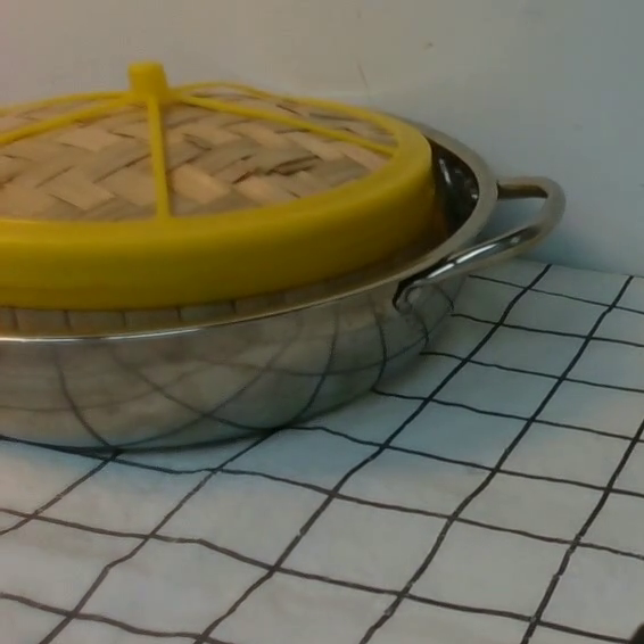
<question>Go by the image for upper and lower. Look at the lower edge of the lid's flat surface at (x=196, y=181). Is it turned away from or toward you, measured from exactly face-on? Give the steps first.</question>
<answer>Normal (right, down, forward): [-0.09, -0.89, -0.45]
Result: toward</answer>
